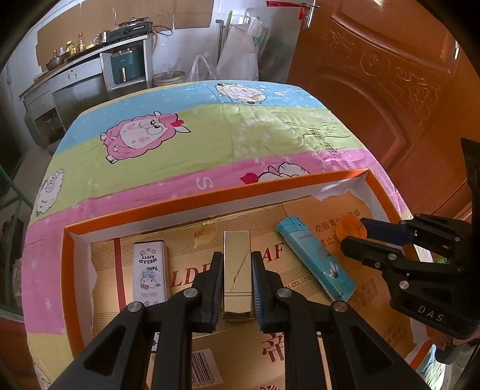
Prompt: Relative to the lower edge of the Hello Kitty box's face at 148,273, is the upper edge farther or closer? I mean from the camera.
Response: farther

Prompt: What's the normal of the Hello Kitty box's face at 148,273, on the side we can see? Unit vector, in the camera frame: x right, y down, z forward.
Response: x=0.13, y=-0.66, z=-0.74

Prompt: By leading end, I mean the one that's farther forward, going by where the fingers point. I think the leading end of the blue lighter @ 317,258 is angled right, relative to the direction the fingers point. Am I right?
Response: nope

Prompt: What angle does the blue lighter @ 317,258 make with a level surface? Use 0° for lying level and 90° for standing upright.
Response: 3°

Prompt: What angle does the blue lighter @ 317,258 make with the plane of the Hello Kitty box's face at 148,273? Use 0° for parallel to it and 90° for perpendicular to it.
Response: 0°

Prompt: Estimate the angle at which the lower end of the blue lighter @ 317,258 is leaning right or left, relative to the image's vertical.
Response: 39° right

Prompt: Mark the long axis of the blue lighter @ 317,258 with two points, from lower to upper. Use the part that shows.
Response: 348,299 and 283,218

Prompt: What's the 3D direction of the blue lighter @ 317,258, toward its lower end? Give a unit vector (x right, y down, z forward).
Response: x=0.55, y=0.67, z=-0.50

